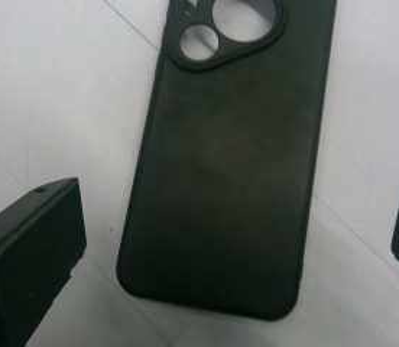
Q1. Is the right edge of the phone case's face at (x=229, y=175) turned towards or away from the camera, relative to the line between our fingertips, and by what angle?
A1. 1° towards

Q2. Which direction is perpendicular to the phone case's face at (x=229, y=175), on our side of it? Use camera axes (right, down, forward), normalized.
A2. (-0.03, -0.11, -0.99)

